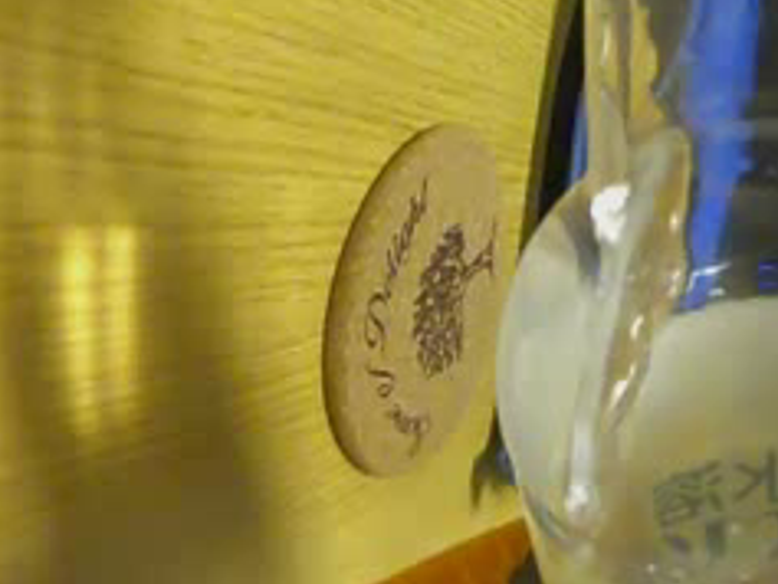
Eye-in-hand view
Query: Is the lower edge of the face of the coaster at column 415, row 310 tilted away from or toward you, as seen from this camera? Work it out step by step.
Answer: Normal (right, down, forward): [0.89, 0.22, -0.40]
Result: Away from me.
